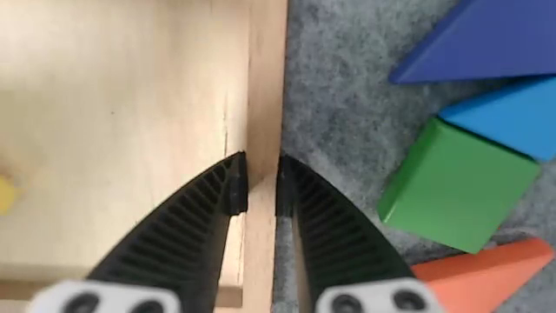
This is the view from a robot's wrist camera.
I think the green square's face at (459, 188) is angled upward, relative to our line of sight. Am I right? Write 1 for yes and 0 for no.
0

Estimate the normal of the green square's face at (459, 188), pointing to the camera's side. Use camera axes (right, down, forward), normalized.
x=0.00, y=0.47, z=-0.88

